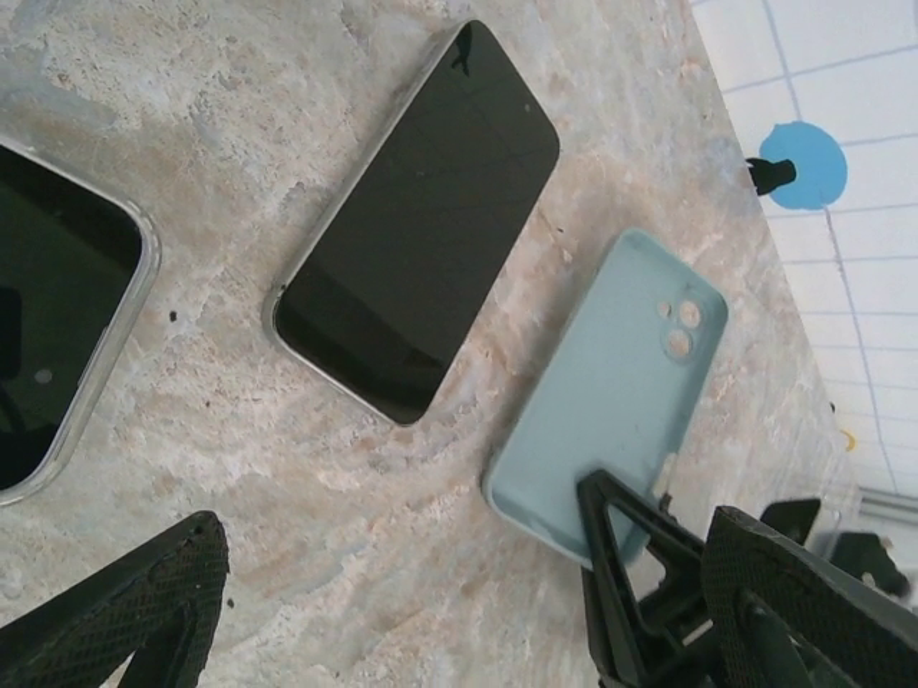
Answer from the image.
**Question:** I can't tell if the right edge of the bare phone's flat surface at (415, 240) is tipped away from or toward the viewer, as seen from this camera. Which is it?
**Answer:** away

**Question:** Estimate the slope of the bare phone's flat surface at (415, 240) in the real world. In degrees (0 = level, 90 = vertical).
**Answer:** 1°

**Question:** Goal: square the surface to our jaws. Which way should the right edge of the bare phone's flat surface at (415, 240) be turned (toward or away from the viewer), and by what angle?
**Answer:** turn it 43° toward the viewer

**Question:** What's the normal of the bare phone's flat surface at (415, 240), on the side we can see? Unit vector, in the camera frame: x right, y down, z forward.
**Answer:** x=0.68, y=0.06, z=-0.73

